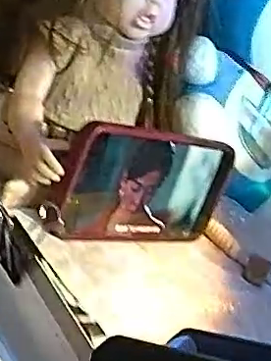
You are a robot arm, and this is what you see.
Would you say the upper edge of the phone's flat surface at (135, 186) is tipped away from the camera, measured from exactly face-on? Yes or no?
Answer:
No
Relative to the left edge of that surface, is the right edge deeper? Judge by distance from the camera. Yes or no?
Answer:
Yes
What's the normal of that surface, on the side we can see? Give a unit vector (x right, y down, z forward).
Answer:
[0.65, 0.44, -0.61]
